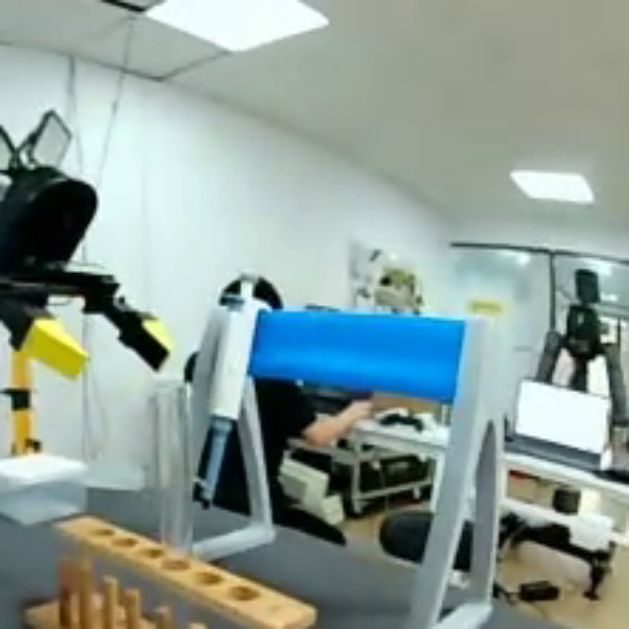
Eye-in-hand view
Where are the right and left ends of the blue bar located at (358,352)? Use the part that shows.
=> (465,367) and (250,343)
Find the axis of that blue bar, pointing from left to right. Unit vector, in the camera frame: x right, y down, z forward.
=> (0.81, 0.01, -0.59)
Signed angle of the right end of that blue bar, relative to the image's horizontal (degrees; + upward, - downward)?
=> -6
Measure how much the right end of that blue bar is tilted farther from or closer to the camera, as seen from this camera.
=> 33° closer to the camera
